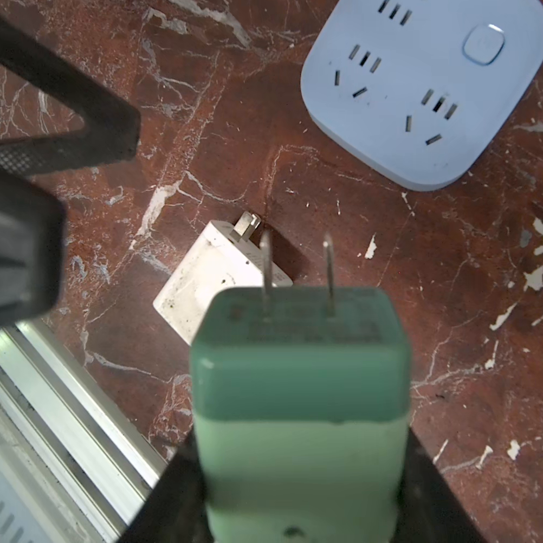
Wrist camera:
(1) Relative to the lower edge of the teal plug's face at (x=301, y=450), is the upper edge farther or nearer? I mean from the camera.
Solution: nearer
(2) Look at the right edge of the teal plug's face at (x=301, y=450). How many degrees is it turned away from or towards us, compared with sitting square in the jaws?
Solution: towards by 2 deg
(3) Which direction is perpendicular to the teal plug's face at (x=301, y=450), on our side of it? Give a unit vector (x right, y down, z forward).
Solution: [-0.09, 0.41, -0.91]
